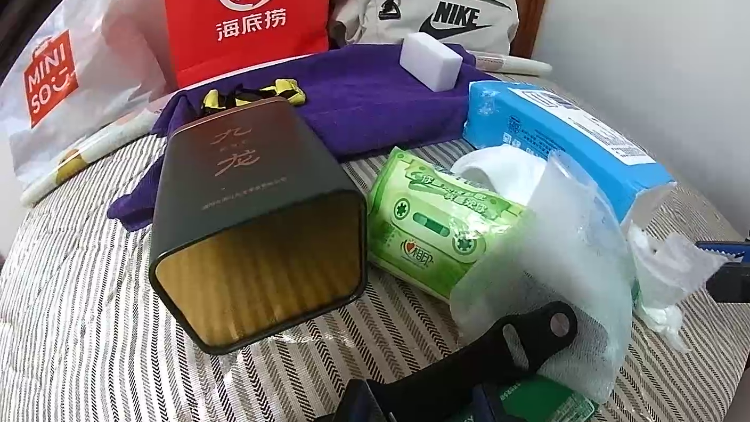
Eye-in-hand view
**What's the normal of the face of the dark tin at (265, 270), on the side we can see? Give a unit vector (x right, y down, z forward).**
x=0.43, y=0.58, z=-0.69

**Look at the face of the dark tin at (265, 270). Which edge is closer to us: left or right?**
The left edge

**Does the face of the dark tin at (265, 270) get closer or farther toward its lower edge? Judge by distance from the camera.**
Farther

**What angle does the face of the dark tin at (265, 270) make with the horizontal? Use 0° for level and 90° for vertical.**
89 degrees

